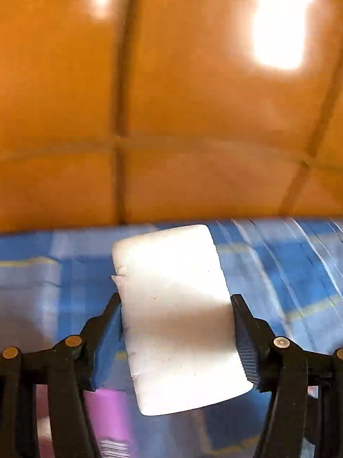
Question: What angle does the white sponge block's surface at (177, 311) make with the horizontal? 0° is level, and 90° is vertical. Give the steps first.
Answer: Normal (right, down, forward): (0.00, -0.50, -0.87)
Up: (0.14, -0.71, -0.69)
Result: 18°.

